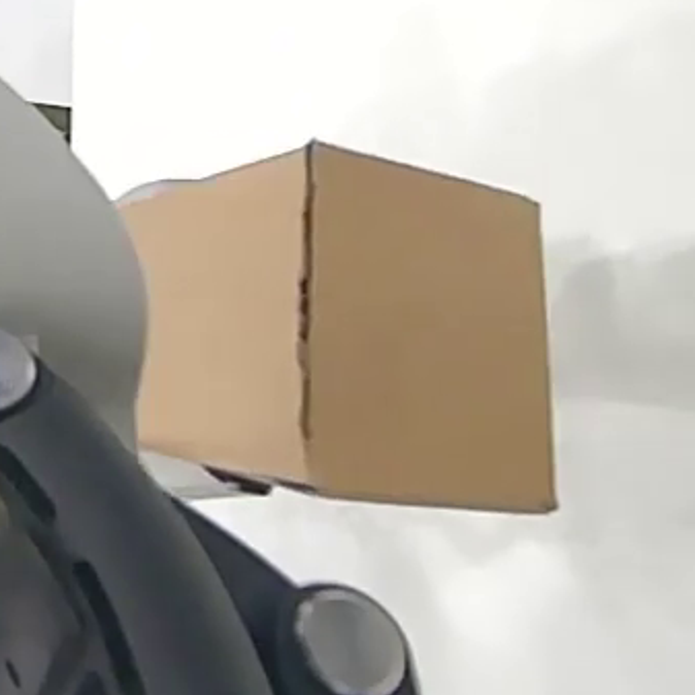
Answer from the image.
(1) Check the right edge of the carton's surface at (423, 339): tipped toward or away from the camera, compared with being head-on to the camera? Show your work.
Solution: Normal (right, down, forward): (0.66, -0.04, -0.75)
Result: Away.
